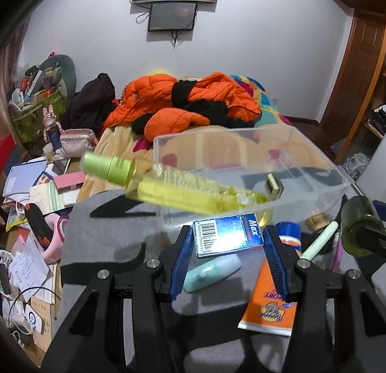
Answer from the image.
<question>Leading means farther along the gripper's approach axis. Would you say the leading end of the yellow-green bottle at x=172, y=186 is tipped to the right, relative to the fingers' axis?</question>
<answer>Yes.</answer>
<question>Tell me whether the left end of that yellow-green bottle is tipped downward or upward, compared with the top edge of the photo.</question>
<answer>Up.</answer>
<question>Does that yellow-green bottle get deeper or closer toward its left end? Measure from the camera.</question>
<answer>Closer.</answer>
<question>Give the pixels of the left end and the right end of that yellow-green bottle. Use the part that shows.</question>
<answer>x=80, y=161 and x=266, y=209</answer>
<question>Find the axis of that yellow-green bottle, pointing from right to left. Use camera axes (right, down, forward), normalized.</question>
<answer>(-0.90, -0.23, -0.37)</answer>
